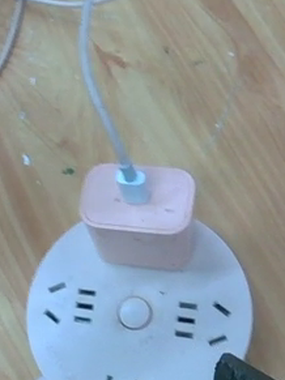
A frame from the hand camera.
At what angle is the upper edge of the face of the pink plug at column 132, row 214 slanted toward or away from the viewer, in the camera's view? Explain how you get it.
Normal (right, down, forward): (-0.10, -0.38, -0.92)
Result: Away from the viewer by 20°
